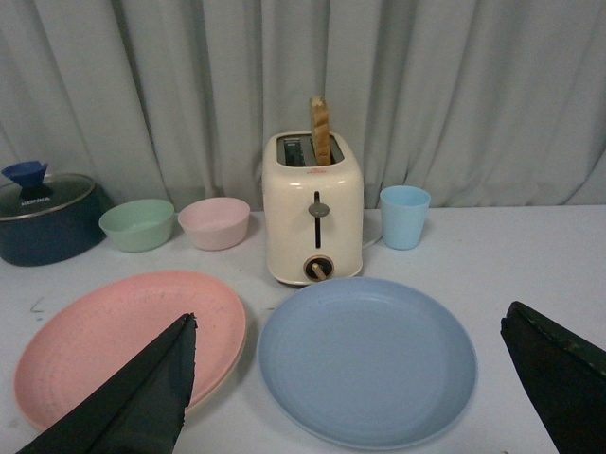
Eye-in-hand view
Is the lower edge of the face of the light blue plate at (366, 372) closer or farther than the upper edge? Closer
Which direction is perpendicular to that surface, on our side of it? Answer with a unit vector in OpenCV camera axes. x=-0.04, y=-0.86, z=-0.50
